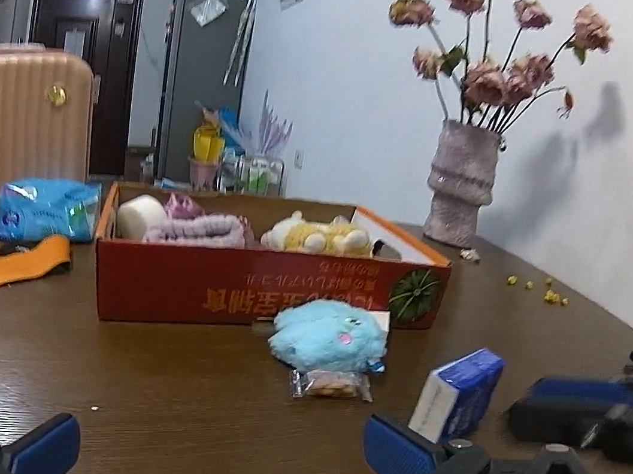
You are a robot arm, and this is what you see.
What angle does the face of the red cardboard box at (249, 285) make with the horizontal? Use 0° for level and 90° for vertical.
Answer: 87 degrees
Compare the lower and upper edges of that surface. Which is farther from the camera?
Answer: Lower
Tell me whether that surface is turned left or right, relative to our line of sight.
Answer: Right
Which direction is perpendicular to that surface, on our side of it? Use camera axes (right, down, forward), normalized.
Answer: x=0.34, y=0.36, z=-0.87
